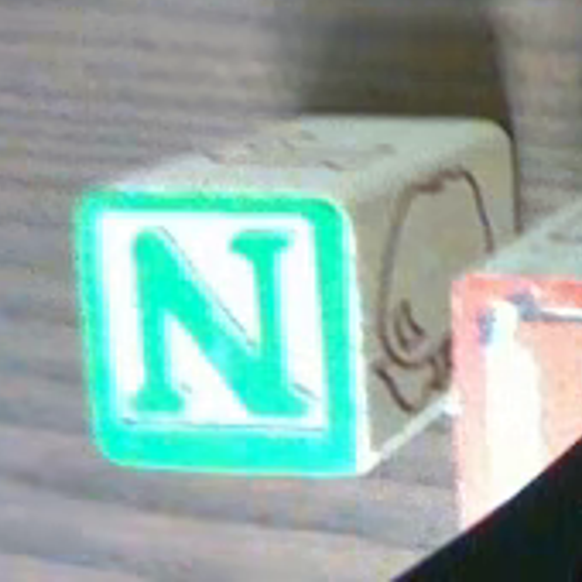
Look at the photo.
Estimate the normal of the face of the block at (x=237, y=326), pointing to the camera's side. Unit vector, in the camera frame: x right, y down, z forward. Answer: (-0.59, 0.32, -0.74)
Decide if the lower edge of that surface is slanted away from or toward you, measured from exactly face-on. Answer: away
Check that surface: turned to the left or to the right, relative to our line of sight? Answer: left
